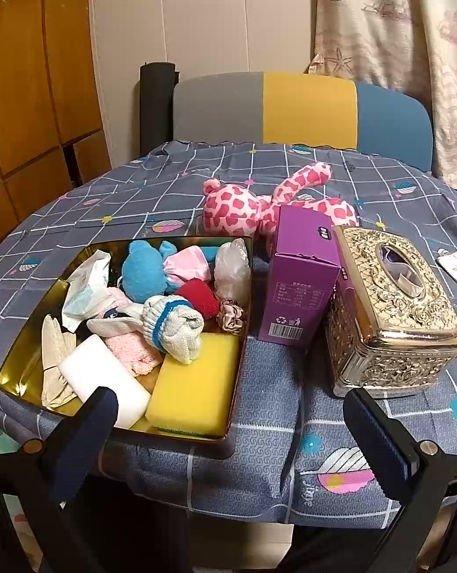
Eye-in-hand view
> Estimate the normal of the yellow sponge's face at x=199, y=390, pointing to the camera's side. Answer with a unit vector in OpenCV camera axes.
[-0.11, -0.74, -0.66]
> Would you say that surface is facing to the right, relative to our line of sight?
no
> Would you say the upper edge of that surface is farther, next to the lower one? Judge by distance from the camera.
yes
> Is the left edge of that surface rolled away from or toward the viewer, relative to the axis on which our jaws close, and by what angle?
6° away from the viewer
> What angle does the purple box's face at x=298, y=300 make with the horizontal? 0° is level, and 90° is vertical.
88°
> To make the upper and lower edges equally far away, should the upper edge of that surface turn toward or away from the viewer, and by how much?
turn it 43° away from the viewer
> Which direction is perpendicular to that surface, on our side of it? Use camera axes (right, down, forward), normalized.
[-0.19, 0.64, -0.74]
